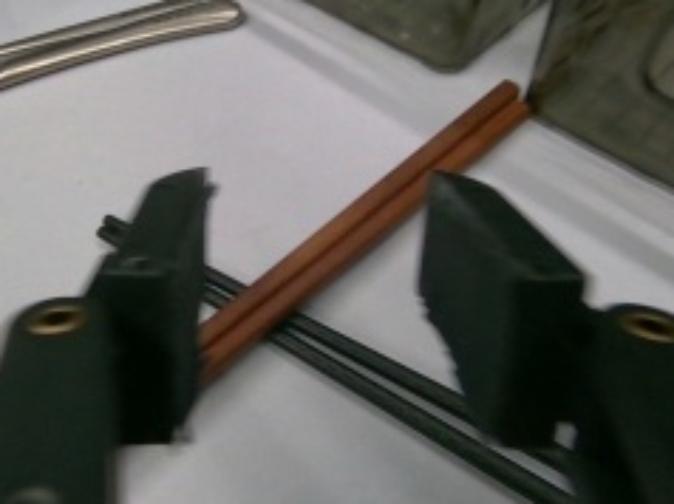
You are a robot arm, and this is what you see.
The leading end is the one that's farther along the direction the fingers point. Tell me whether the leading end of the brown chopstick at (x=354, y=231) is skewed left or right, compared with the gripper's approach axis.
Right.
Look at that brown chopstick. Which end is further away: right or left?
Right.
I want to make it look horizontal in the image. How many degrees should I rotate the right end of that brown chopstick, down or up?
Turn it 40 deg down.
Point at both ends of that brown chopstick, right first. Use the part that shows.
(x=521, y=91) and (x=192, y=364)
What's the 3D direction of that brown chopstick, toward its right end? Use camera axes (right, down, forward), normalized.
[0.70, -0.59, 0.39]
